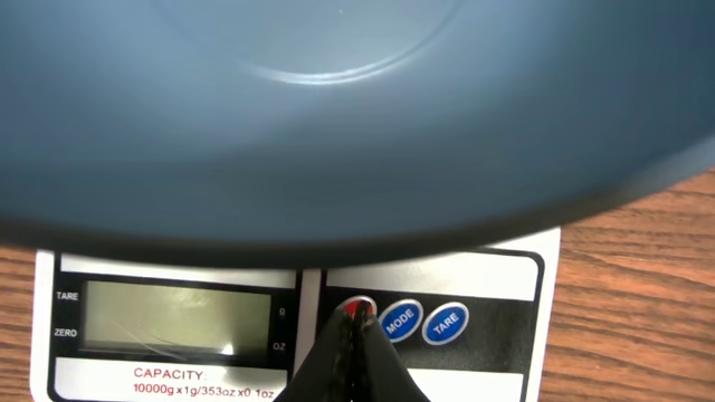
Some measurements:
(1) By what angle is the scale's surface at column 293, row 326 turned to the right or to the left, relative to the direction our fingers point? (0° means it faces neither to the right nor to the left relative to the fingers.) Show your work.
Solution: Normal (right, down, forward): [0.08, 0.05, -1.00]
Fingers: [0.01, -0.44, 0.90]
Result: 5° to the right
